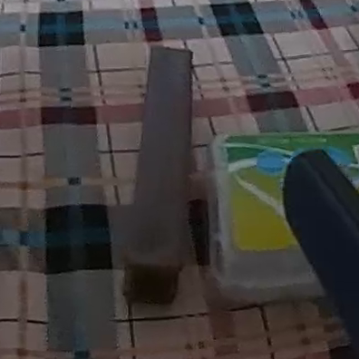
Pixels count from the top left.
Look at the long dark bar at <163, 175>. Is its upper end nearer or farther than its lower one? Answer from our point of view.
Farther
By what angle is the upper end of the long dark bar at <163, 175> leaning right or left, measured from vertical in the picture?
5° right
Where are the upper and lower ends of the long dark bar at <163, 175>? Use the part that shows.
<172, 46> and <149, 303>
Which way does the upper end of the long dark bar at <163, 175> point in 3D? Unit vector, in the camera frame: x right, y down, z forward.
(0.04, -0.80, 0.60)
